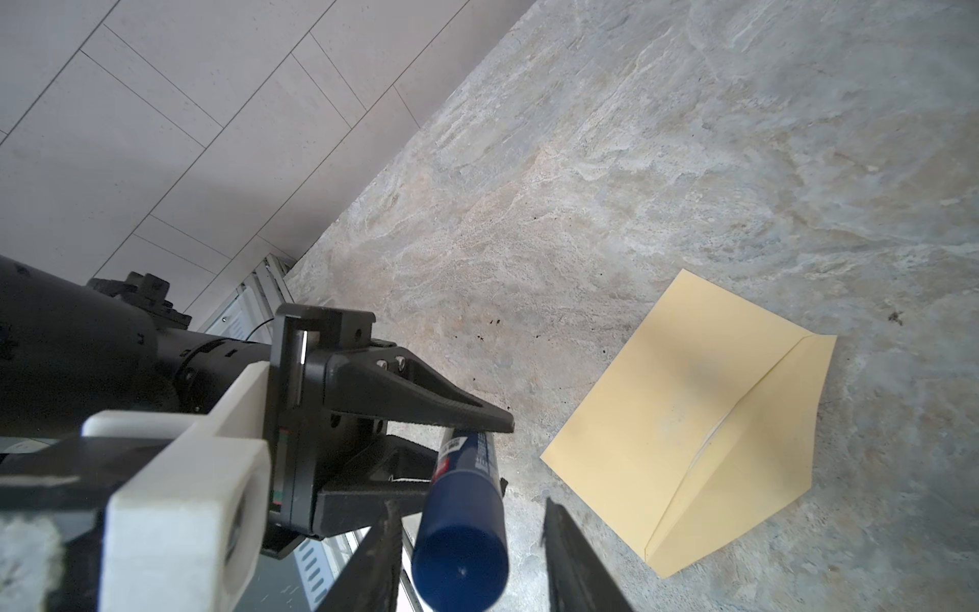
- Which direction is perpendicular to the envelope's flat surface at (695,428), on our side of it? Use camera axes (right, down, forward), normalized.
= [-0.35, -0.39, -0.85]
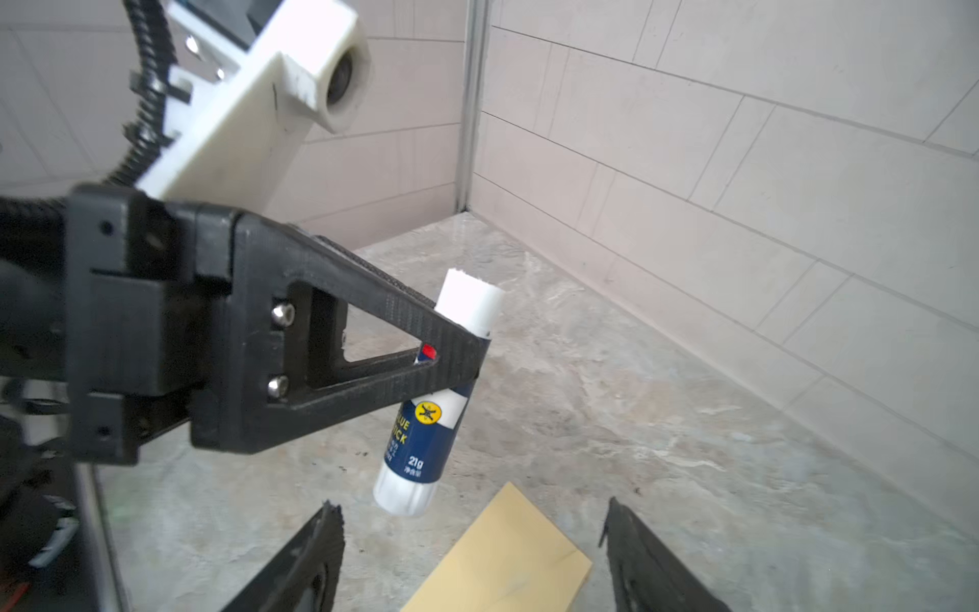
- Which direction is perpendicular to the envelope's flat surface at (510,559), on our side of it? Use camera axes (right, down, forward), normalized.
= [0.16, -0.75, -0.64]
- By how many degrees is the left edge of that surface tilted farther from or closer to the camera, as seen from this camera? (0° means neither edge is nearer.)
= 13 deg closer to the camera
